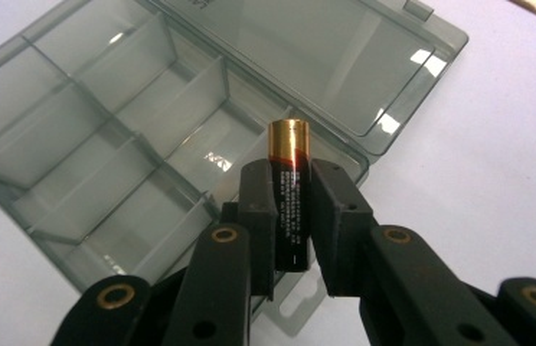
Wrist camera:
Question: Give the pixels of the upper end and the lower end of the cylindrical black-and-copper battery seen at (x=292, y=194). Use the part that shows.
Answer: (x=290, y=120) and (x=294, y=270)

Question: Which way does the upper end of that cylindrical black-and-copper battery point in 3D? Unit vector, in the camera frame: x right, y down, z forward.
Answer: x=-0.02, y=-1.00, z=0.10

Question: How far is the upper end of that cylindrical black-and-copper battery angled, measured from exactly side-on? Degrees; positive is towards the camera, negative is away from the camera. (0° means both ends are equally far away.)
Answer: -2

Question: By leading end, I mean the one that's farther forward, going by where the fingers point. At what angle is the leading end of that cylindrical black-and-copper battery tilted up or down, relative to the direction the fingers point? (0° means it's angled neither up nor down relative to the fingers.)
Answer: Up by 66 degrees

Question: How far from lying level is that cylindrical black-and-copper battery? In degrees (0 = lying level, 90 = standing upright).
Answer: 13 degrees

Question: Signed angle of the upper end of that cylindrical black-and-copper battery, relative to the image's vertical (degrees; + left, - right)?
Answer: 1

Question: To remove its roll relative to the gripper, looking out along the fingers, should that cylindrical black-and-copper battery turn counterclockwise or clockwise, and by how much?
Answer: Turn it clockwise by 1 degree

